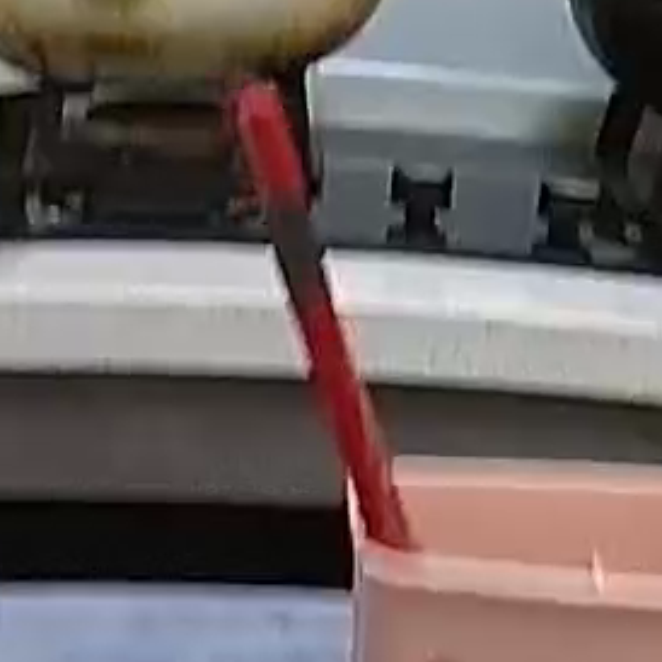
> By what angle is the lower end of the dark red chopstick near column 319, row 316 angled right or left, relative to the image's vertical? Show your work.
Ends: lower column 392, row 554; upper column 245, row 81
Result: right by 17°
